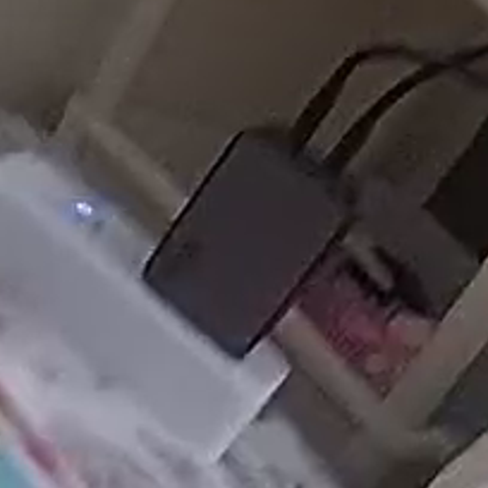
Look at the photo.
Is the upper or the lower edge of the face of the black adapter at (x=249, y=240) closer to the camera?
Upper.
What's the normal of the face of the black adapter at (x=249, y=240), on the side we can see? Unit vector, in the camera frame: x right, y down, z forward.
x=-0.26, y=0.24, z=-0.94
